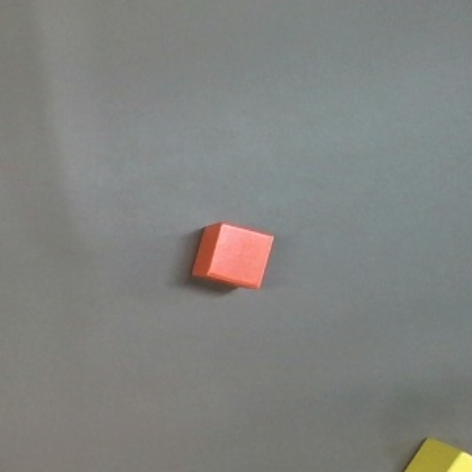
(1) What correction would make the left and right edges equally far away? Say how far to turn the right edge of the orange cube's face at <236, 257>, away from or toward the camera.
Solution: Turn it 24 degrees toward the camera
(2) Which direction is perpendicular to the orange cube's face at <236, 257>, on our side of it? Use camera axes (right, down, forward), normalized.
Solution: [0.40, -0.06, -0.91]
